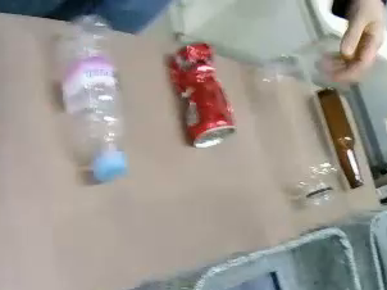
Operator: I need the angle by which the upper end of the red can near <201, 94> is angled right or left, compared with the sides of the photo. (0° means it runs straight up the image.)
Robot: Left by 19°
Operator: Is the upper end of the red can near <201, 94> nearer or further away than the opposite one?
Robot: Further away
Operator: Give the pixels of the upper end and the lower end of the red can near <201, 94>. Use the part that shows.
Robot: <185, 45> and <218, 142>
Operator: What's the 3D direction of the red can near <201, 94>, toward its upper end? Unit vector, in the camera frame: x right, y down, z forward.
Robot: [-0.33, -0.88, 0.34]
